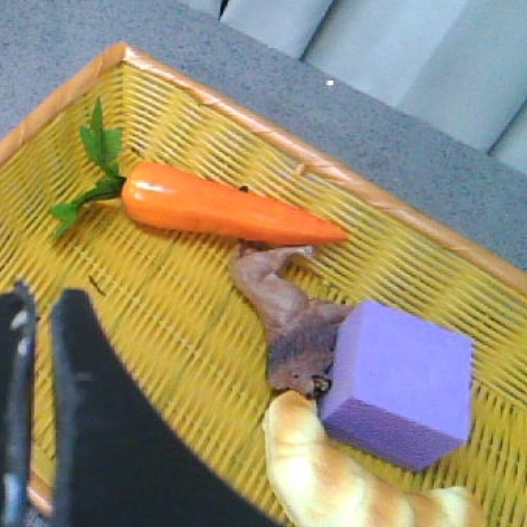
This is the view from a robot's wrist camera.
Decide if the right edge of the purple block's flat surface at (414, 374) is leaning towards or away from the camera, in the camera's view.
away
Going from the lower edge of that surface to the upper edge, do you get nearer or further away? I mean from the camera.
further away
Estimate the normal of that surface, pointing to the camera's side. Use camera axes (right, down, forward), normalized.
[0.30, -0.49, -0.82]
